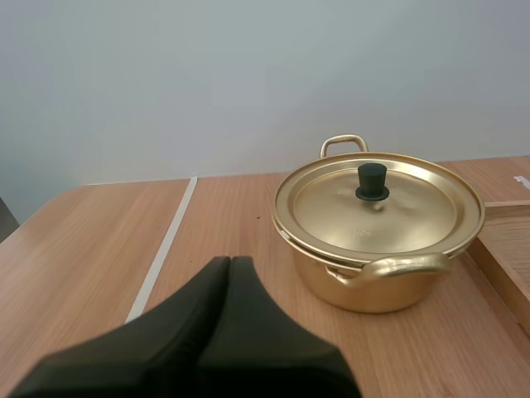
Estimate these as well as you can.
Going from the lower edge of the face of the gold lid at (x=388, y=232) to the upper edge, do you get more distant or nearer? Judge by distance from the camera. More distant
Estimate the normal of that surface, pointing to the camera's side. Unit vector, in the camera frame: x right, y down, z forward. [-0.10, -0.83, -0.54]
